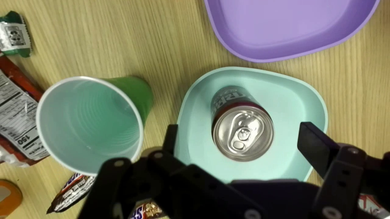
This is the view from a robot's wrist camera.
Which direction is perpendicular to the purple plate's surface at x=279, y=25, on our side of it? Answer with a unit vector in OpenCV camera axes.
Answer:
x=-0.04, y=0.29, z=-0.95
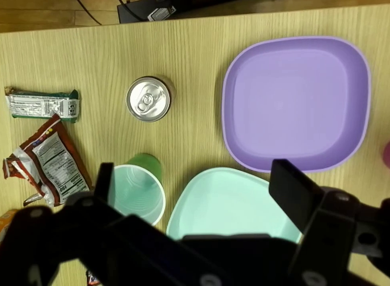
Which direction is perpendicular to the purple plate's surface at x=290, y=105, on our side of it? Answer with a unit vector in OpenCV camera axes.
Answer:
x=0.01, y=0.24, z=-0.97
